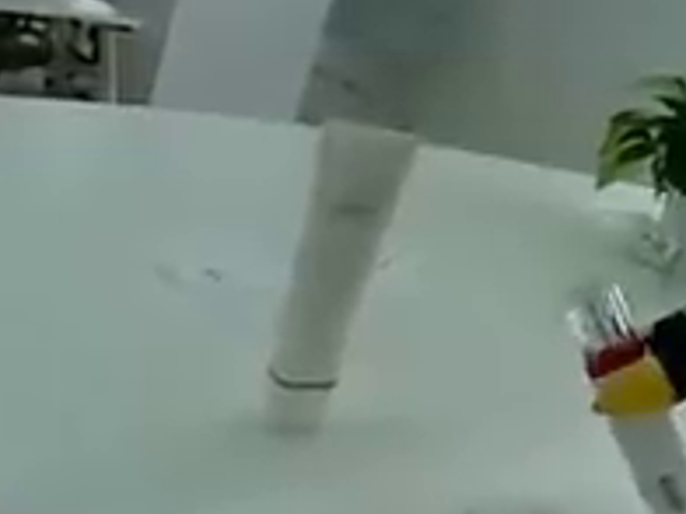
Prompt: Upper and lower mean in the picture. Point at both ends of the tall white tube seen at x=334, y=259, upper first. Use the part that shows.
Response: x=376, y=125 and x=293, y=394

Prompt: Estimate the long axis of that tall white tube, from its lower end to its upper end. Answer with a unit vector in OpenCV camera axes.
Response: x=0.28, y=-0.91, z=-0.30

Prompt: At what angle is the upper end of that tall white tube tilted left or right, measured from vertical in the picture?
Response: Right by 17°.

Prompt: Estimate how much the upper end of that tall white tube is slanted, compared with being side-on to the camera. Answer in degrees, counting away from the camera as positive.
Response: -19

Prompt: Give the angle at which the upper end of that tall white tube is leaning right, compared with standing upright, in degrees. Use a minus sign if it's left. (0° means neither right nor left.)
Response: 0

